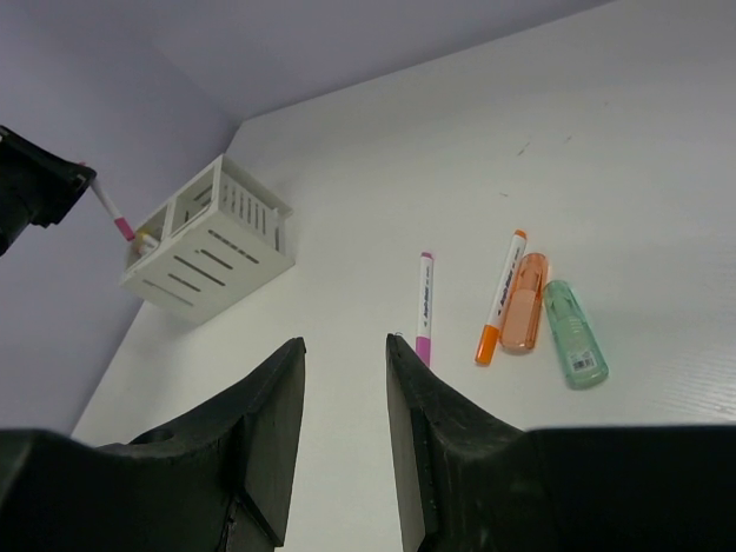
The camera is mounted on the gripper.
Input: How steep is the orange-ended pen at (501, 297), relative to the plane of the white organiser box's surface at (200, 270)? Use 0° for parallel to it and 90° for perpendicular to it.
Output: 55 degrees
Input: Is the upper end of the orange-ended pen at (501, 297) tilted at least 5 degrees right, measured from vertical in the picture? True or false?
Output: true
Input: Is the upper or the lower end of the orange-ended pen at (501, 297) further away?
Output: the upper end
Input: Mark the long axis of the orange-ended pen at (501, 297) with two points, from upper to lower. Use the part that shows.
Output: (522, 230) and (481, 364)
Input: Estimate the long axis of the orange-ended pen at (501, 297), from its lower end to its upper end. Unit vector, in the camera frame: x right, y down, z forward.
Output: [0.36, -0.86, 0.36]
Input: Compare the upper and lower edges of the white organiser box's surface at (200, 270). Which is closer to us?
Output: the upper edge
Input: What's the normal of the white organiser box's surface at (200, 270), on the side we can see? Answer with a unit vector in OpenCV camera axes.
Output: [0.16, 0.75, -0.65]
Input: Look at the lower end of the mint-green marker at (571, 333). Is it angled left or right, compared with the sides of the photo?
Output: right
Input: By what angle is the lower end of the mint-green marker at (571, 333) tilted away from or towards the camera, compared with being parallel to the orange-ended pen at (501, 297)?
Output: 6 degrees towards the camera
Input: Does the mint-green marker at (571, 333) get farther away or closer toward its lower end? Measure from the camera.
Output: closer
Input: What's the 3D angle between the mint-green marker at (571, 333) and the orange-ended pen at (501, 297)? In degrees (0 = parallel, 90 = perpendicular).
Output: 29 degrees
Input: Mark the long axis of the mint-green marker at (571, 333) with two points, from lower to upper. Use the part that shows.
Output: (591, 387) and (551, 281)
